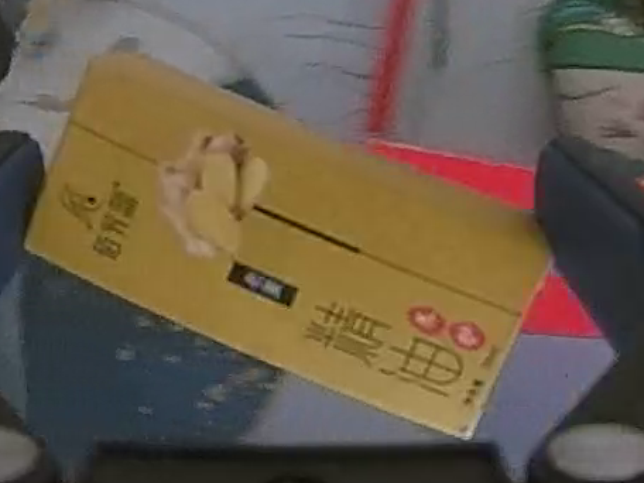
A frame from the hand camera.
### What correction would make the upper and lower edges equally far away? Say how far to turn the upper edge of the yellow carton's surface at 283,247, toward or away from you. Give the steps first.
Normal (right, down, forward): [-0.06, 0.13, -0.99]
Result: turn it away from me by 8 deg

